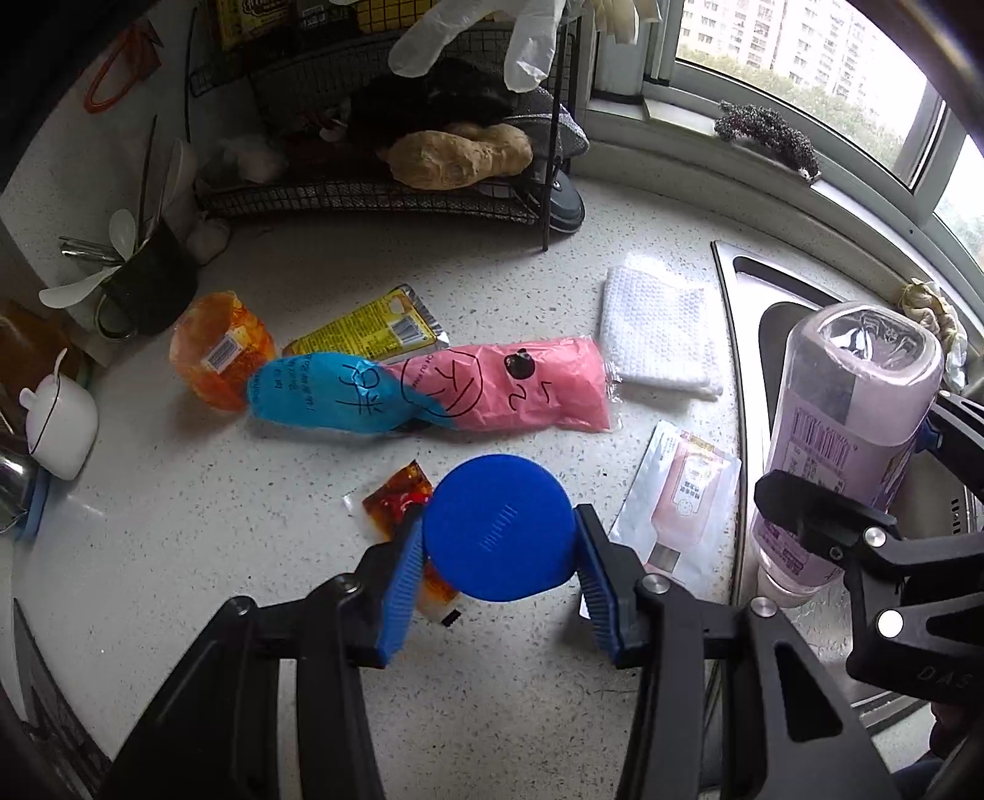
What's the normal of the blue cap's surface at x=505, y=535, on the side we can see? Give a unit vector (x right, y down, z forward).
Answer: [-0.04, -0.34, -0.94]
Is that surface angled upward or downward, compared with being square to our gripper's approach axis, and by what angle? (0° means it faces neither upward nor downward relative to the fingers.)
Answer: up by 33°
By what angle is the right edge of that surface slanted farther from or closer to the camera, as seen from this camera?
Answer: 0°
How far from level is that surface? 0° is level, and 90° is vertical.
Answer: 9°
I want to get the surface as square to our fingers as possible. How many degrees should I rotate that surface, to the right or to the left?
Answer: turn it right by 3°
